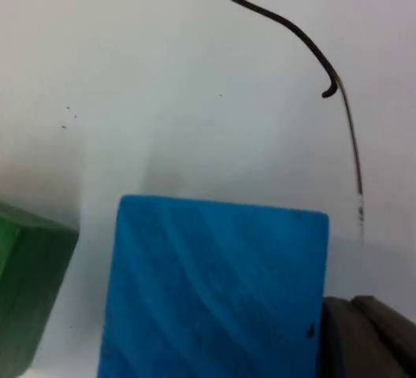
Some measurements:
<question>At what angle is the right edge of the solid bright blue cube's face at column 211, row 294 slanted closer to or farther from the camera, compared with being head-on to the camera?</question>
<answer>1° closer to the camera</answer>
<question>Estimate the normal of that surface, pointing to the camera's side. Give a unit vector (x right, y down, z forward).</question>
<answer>[-0.02, -0.17, -0.98]</answer>
